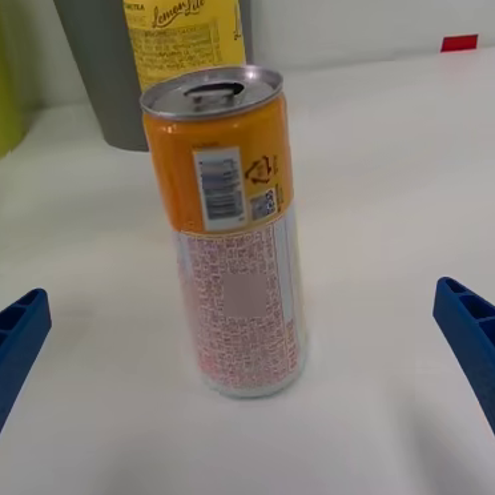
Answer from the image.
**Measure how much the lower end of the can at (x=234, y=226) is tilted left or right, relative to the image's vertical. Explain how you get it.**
Ends: lower (x=258, y=396); upper (x=212, y=68)
Result: 8° right

